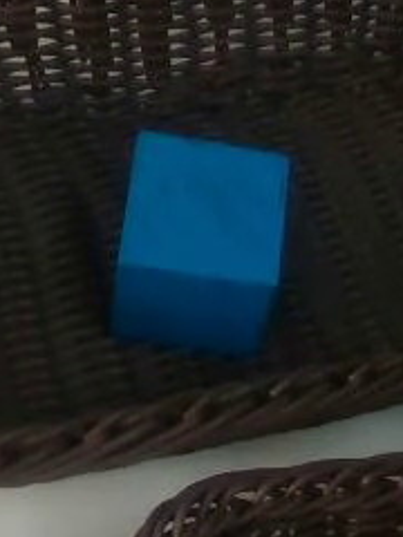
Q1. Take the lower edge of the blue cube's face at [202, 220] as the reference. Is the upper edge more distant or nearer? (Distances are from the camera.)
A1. More distant.

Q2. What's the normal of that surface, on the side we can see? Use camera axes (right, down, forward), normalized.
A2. [0.11, -0.50, -0.86]

